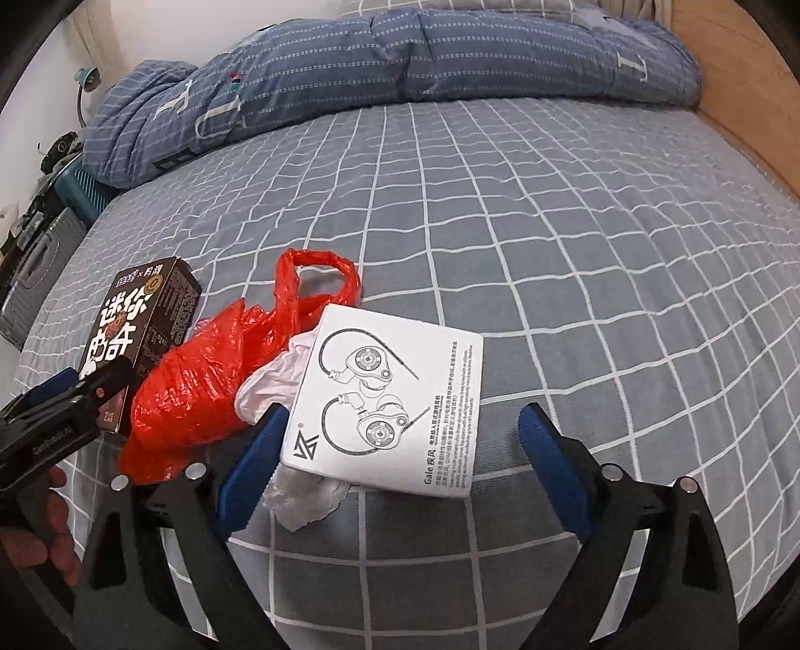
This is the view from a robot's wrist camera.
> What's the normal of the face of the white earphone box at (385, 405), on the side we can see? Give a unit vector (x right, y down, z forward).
[0.09, -0.49, -0.87]
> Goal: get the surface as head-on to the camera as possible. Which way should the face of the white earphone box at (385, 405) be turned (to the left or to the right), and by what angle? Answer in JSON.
{"turn": "left", "degrees": 3}
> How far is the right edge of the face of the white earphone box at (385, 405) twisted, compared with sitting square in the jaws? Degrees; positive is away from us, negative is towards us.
6
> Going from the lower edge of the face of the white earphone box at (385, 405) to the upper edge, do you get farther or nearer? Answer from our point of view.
farther
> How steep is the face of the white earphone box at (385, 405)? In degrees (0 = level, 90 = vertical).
15 degrees
